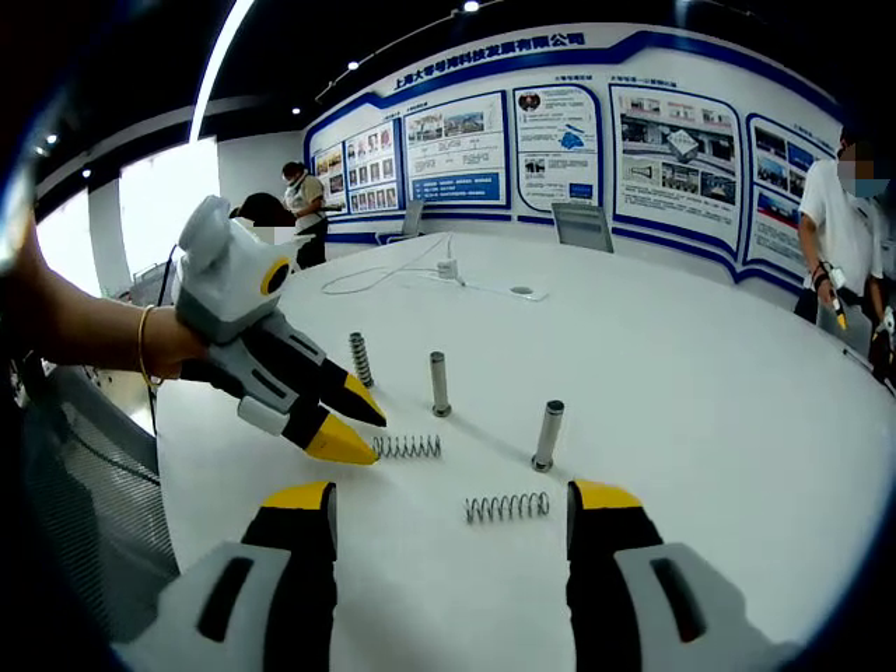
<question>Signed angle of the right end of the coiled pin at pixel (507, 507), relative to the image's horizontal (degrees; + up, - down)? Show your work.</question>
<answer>Ends: right (548, 502); left (465, 510)
Result: 6</answer>
